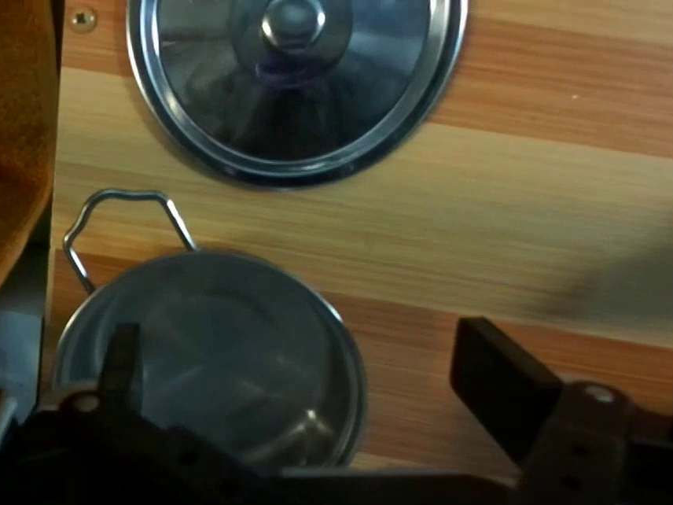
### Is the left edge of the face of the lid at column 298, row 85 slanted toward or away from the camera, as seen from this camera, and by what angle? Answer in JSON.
{"direction": "toward", "degrees": 3}

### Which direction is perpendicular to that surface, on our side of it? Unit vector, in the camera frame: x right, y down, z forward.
x=0.11, y=0.23, z=-0.97

